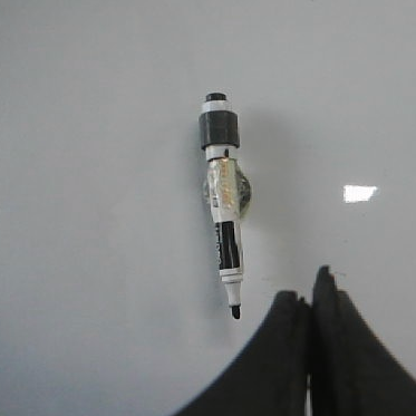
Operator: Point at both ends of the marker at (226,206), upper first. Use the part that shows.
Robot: (216,92) and (235,318)
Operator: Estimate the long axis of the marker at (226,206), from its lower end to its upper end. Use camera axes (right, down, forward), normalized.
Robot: x=-0.08, y=-0.99, z=0.09
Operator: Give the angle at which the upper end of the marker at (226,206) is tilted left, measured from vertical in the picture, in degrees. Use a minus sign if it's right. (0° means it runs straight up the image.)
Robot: 5
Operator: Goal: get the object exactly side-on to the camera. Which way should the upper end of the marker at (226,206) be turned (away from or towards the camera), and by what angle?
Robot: turn it towards the camera by 6 degrees
